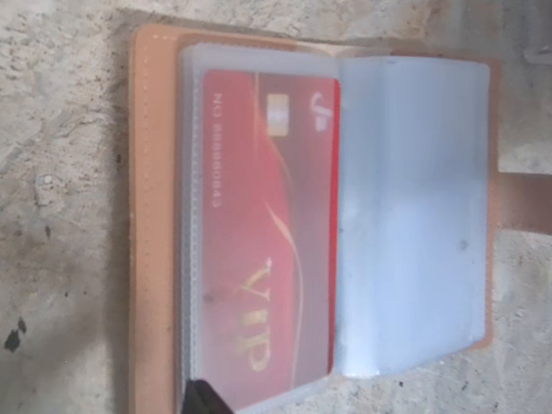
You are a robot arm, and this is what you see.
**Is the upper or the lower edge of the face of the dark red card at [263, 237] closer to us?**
upper

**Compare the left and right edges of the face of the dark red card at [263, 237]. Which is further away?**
right

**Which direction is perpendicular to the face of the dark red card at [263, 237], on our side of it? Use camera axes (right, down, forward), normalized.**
x=0.75, y=0.13, z=-0.65

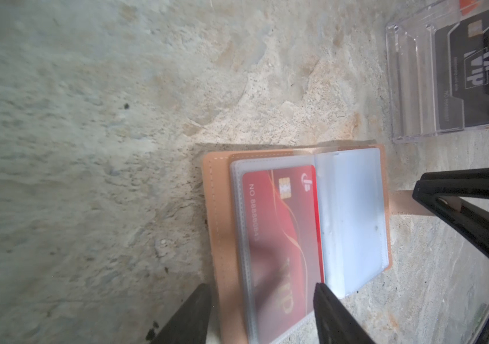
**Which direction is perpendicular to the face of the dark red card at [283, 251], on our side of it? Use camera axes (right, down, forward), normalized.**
x=0.47, y=-0.06, z=-0.88

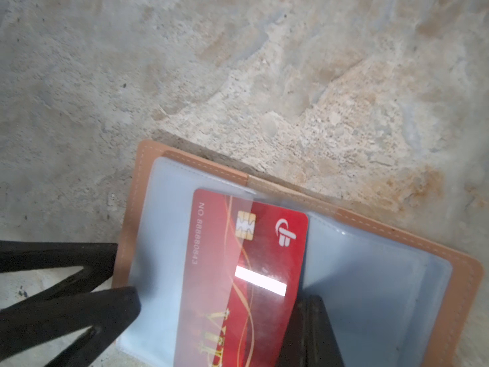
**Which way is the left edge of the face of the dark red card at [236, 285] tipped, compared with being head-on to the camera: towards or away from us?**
away

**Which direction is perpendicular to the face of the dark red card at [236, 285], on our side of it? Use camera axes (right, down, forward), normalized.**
x=-0.46, y=0.03, z=-0.89

